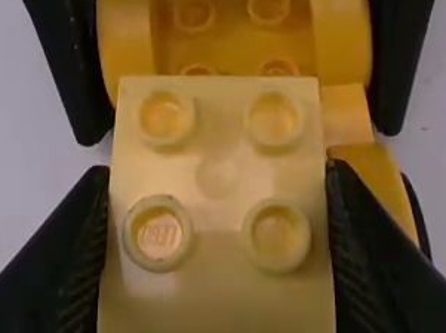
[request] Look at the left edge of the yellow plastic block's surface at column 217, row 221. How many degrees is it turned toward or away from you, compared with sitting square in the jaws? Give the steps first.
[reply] Normal (right, down, forward): (0.01, -0.18, -0.98)
Line between the fingertips: (1.00, -0.01, 0.00)
Result: 0°
